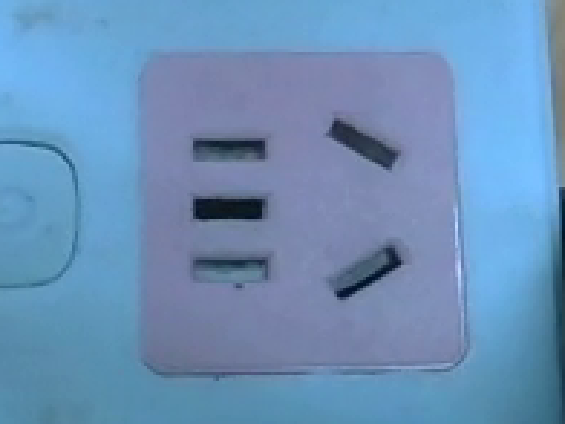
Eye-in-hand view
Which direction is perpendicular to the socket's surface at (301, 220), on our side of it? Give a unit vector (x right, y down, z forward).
[0.09, -0.11, -0.99]

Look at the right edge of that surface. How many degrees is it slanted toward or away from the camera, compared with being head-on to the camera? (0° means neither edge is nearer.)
away by 6°

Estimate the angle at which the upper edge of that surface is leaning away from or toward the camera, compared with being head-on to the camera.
away by 6°

